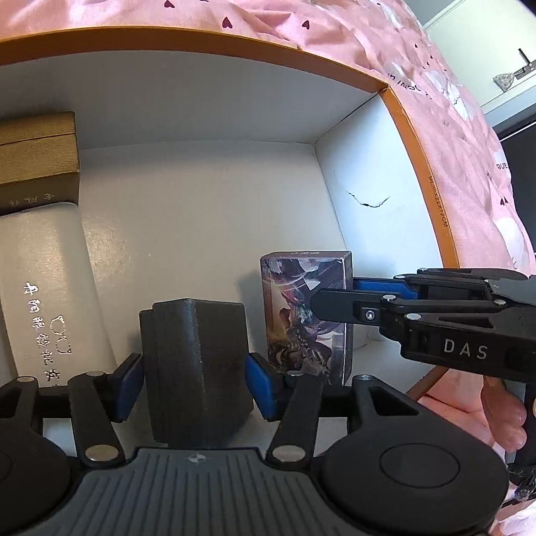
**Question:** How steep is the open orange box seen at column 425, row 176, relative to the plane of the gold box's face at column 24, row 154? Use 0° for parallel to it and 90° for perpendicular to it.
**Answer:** 1 deg.

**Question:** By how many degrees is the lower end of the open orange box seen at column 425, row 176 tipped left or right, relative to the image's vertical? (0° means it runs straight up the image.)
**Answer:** 20 deg right.

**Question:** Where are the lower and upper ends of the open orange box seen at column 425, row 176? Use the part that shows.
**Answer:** column 451, row 269 and column 385, row 88

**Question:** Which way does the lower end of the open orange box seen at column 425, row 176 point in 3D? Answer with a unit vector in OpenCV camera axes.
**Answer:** (0.25, 0.97, -0.05)

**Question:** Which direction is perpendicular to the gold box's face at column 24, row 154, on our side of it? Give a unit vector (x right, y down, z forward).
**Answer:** (0.58, -0.18, -0.80)

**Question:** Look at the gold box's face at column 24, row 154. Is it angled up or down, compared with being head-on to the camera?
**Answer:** Up.

